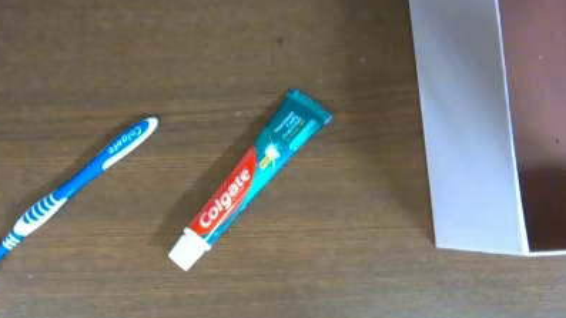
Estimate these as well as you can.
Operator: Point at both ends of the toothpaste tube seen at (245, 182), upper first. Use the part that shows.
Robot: (313, 99) and (177, 264)
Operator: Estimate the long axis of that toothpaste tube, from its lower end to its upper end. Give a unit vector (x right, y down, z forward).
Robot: [0.60, -0.74, 0.30]
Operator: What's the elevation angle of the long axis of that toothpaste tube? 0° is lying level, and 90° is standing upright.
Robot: 5°
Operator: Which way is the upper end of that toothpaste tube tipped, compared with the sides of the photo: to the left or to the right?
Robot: to the right
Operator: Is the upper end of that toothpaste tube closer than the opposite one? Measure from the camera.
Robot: no
